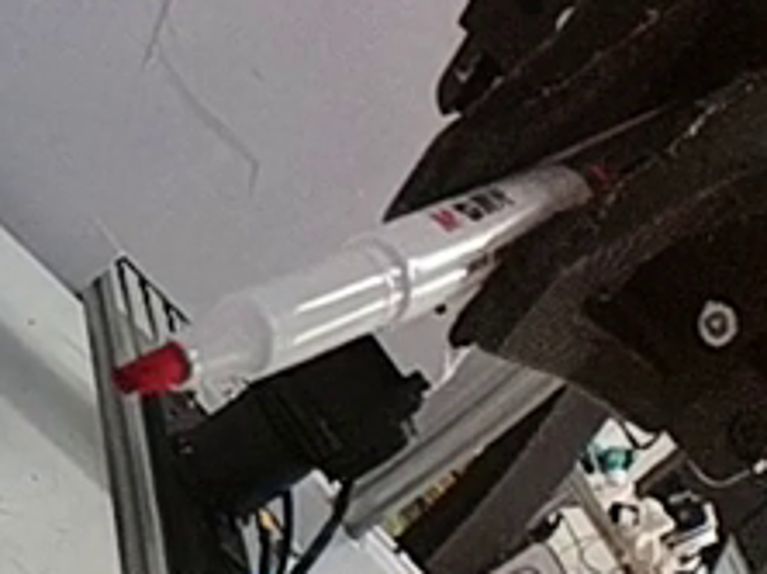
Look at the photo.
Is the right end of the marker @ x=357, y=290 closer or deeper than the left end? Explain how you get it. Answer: Ends: right x=588, y=171; left x=120, y=395
Axis, left to right (right, down, forward): [0.60, -0.27, 0.75]
Result: deeper
